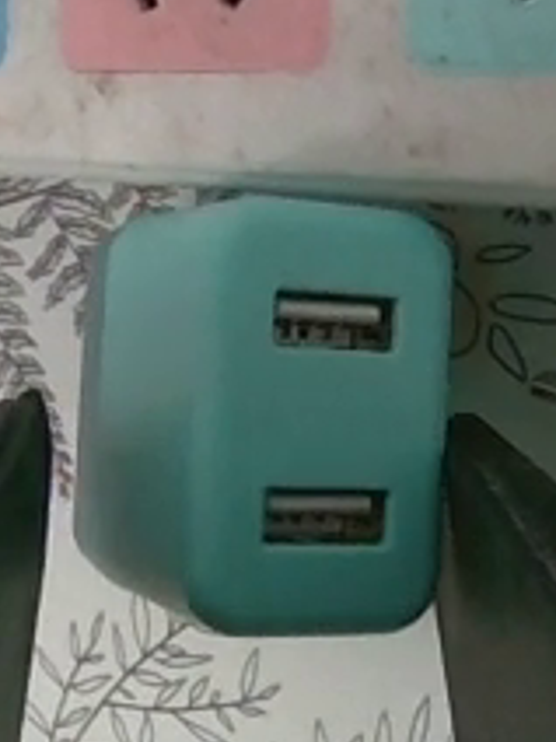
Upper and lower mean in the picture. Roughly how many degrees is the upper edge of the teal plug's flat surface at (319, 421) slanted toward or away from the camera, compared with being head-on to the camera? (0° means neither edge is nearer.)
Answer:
Toward by 7 degrees
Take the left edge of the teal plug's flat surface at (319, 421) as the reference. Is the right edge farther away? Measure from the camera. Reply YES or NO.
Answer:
YES
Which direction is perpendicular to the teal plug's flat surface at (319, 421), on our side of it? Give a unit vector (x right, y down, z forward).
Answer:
(0.31, 0.08, -0.95)
